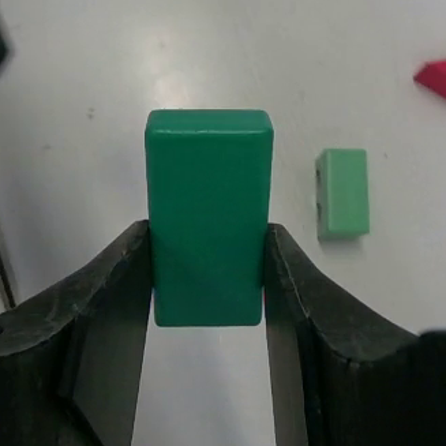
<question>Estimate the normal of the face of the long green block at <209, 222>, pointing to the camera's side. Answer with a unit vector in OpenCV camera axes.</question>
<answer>(0.00, 0.45, -0.89)</answer>
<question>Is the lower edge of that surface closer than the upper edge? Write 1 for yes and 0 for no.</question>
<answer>0</answer>
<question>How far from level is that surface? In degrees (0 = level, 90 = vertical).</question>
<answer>34°</answer>
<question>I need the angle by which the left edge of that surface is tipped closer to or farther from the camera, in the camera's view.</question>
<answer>2° farther</answer>
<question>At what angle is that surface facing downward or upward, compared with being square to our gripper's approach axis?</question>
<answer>29° up</answer>
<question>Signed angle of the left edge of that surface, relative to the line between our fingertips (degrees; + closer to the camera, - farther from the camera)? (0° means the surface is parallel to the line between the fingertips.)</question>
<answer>1</answer>
